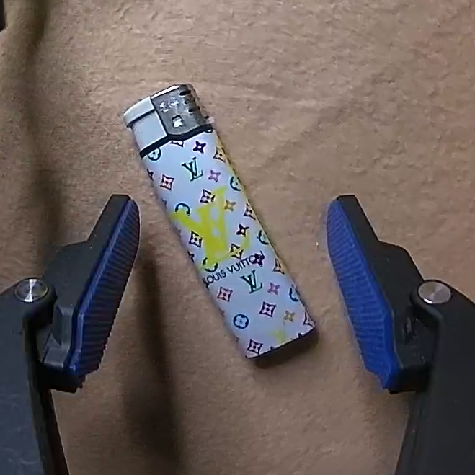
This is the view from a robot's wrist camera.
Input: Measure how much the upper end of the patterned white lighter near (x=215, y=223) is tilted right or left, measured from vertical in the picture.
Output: Left by 26°
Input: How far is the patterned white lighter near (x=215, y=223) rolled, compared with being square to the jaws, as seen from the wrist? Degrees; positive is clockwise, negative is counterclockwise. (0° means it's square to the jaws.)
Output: -30
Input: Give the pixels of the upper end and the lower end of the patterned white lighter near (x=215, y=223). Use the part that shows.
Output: (x=155, y=93) and (x=279, y=349)
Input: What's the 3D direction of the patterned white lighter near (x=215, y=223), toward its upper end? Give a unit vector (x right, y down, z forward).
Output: (-0.44, -0.90, -0.04)
